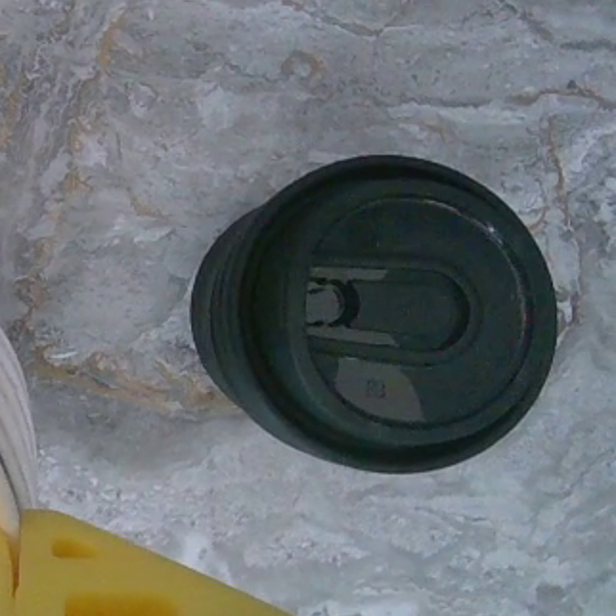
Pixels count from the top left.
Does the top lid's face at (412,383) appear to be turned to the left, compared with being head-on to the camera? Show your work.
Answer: Normal (right, down, forward): [0.31, -0.01, -0.95]
Result: No.
